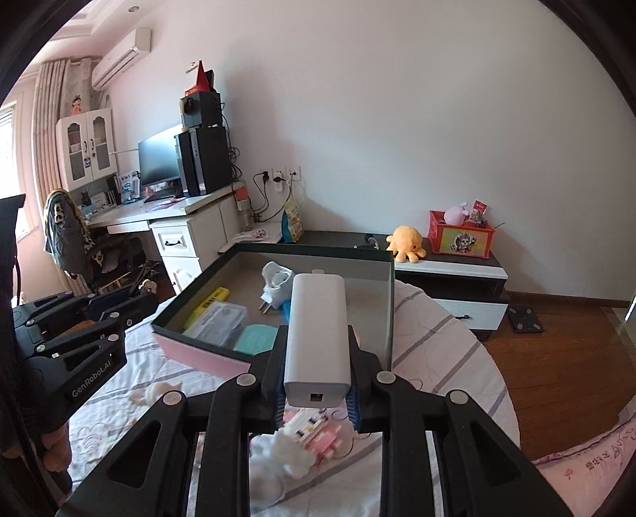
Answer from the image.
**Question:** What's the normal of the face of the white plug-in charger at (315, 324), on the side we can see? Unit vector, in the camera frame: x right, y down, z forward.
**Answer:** (0.05, -0.78, -0.62)

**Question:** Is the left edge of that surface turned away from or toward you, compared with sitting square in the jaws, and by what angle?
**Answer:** 2° toward.

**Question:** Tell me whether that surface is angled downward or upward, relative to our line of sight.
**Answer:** Up.

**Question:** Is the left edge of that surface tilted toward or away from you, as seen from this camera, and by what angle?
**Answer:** 3° toward.

